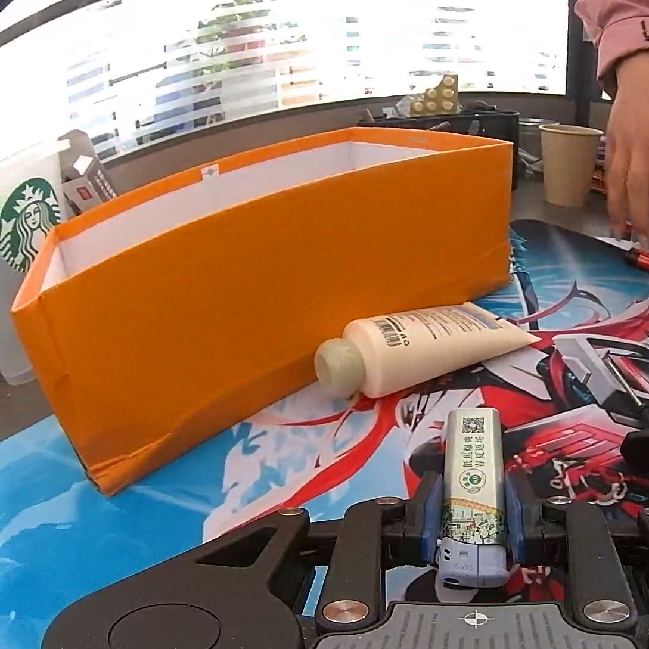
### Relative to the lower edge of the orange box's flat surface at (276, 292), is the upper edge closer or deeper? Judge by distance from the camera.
Closer.

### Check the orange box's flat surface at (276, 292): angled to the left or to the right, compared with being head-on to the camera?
Right.

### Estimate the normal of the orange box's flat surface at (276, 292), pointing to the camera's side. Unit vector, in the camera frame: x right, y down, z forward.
(0.48, 0.36, -0.80)

